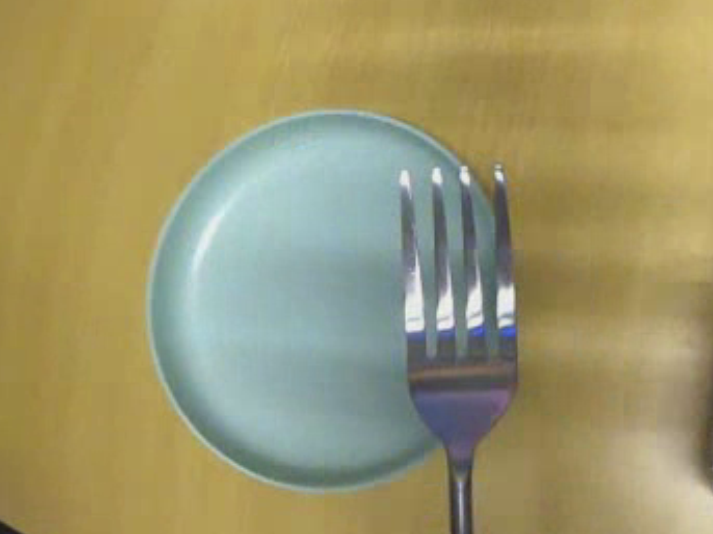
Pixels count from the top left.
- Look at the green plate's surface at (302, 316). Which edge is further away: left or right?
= Left.
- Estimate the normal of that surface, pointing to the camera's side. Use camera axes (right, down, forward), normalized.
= [-0.35, -0.12, -0.93]
